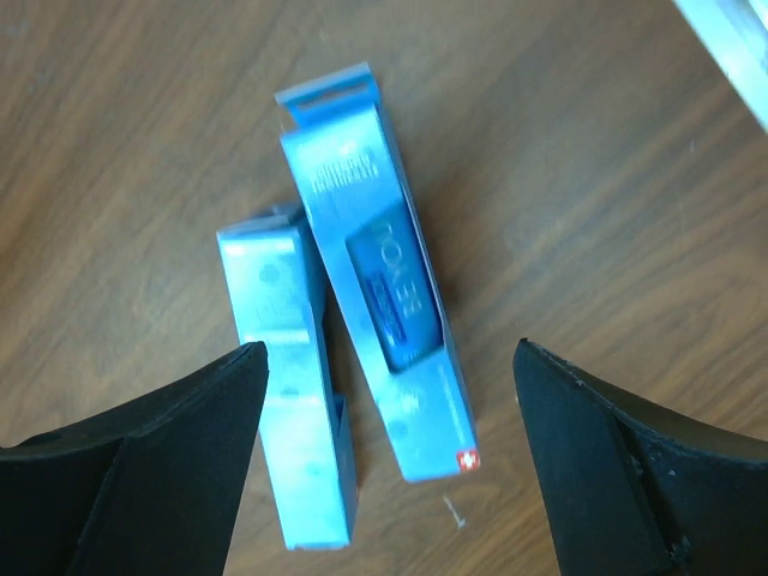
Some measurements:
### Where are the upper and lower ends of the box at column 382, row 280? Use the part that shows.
column 316, row 78 and column 447, row 477

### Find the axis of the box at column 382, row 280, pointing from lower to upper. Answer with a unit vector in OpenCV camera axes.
(-0.30, -0.91, -0.29)

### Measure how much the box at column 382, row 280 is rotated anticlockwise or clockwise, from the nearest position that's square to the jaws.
20 degrees anticlockwise

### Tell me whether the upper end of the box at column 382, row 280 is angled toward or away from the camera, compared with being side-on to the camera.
Toward

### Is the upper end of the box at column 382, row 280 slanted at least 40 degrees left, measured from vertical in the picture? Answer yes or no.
No

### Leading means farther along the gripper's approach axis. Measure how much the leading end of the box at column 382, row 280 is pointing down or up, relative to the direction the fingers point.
59 degrees up

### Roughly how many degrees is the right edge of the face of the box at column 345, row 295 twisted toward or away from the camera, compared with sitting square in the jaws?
3 degrees toward

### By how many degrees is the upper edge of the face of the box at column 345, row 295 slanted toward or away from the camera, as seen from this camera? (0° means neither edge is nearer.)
20 degrees toward

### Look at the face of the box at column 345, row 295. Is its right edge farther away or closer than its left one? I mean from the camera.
Closer

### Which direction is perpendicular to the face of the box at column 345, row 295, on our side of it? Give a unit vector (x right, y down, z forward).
(-0.07, 0.33, -0.94)

